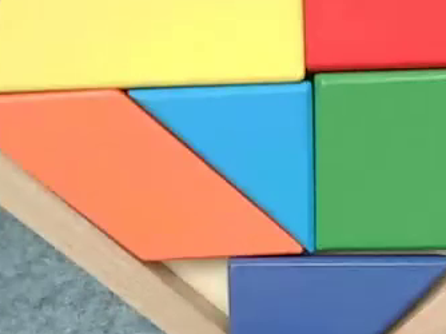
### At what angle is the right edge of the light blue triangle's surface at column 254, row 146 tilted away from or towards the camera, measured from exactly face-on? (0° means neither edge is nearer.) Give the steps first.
Normal (right, down, forward): (-0.11, 0.26, -0.96)
Result: 4° towards the camera

